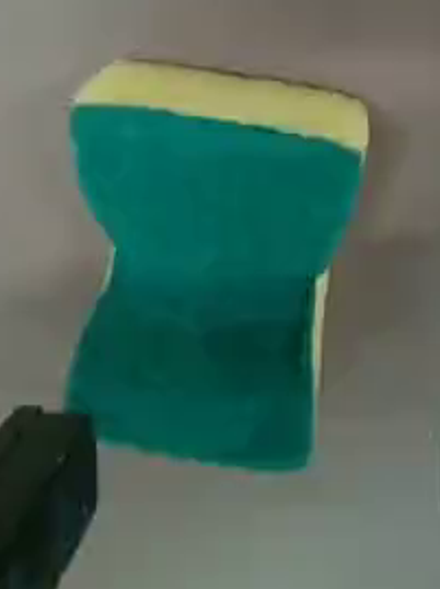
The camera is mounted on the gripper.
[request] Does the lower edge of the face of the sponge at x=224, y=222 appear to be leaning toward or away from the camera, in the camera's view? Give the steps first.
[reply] Normal (right, down, forward): x=-0.16, y=0.60, z=-0.78
Result: away from the camera
